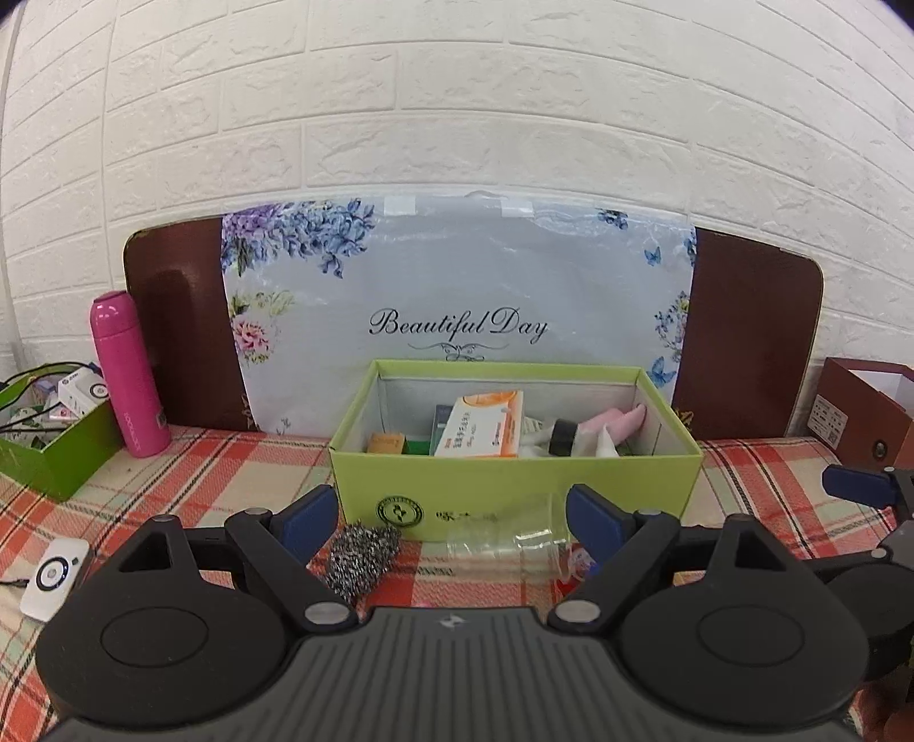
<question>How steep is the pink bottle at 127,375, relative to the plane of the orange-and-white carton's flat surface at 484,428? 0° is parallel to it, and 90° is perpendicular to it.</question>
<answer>82 degrees.</answer>
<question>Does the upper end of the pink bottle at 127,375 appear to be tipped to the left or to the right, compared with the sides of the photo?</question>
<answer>Left.</answer>
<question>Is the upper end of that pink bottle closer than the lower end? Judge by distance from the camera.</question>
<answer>Yes.</answer>
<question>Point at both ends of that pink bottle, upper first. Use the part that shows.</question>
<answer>107,293 and 155,455</answer>
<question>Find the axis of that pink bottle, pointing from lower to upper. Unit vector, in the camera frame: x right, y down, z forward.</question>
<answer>(-0.04, -0.92, -0.39)</answer>
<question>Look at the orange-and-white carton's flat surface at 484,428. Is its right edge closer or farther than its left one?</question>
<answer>Closer.</answer>
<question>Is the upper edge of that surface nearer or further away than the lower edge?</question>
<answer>Further away.</answer>
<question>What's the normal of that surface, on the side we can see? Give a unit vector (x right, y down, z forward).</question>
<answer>(-0.17, -0.92, -0.36)</answer>
